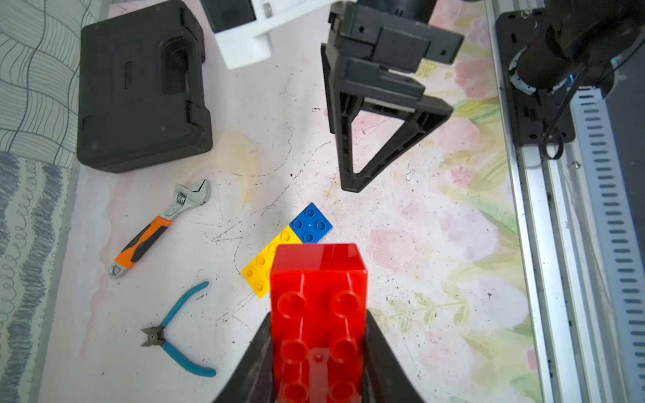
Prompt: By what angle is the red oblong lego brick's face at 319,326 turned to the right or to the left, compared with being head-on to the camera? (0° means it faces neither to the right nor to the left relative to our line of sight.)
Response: 3 degrees left

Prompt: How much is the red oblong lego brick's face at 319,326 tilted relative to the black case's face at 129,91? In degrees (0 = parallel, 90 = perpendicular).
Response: 18 degrees

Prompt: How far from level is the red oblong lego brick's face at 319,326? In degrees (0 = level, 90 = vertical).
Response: 18 degrees

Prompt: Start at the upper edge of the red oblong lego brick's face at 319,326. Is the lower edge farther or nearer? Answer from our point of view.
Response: farther

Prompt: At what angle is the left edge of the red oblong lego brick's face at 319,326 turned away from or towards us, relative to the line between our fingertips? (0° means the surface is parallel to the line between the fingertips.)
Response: 3 degrees away

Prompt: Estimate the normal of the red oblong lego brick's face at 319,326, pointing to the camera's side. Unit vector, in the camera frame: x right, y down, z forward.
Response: (-0.03, 0.15, -0.99)

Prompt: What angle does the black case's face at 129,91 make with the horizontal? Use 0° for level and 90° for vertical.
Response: 1 degree

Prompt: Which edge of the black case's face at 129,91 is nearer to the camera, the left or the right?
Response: right

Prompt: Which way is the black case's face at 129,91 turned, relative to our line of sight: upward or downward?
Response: up

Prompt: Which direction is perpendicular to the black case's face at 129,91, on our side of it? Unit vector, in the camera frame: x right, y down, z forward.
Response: (-0.09, -0.15, -0.98)

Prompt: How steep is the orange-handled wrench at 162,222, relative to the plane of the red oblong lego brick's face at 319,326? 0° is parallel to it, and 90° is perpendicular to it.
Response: 11 degrees

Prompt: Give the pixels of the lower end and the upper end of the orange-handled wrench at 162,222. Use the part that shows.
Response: 109,276 and 205,179

